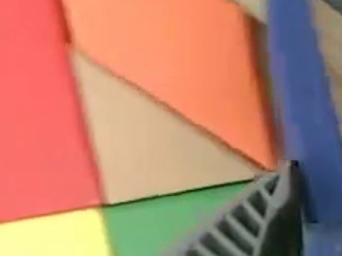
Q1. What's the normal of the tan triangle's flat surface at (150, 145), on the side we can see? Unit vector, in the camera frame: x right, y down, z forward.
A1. [-0.20, 0.27, -0.94]

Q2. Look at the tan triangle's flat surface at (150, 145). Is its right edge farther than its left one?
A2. nope

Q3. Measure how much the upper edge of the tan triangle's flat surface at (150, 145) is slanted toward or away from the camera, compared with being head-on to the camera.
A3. 18 degrees toward

